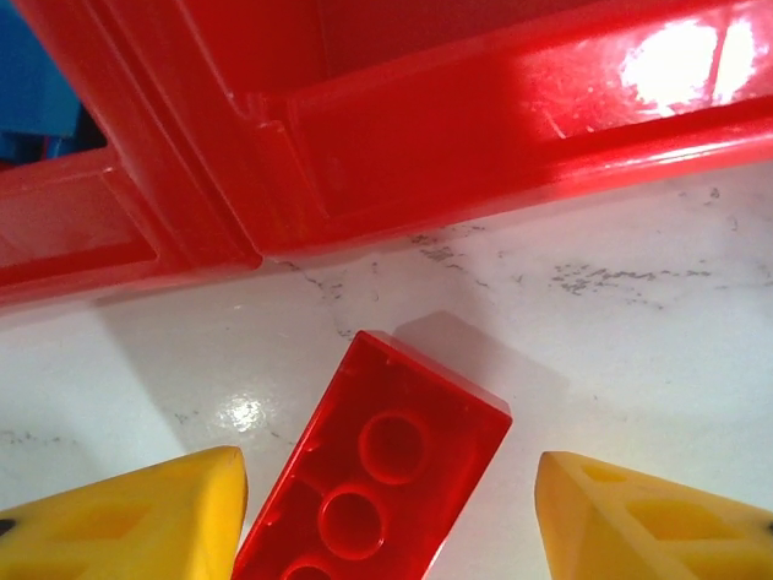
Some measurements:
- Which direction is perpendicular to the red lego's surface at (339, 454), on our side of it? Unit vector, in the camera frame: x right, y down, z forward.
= x=-0.28, y=-0.10, z=-0.95
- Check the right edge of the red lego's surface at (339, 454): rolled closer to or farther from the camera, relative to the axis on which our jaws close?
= Closer.
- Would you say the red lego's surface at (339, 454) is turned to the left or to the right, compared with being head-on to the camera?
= Left.
